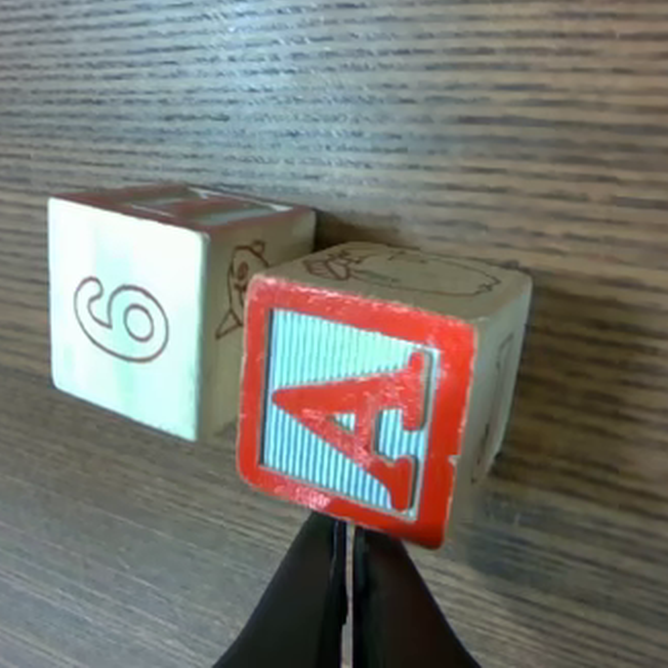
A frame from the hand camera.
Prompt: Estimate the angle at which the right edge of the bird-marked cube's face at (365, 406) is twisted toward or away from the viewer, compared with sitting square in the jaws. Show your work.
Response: Normal (right, down, forward): (-0.38, 0.23, -0.89)
Line between the fingertips: (1.00, 0.01, -0.03)
Result: toward the viewer by 21°

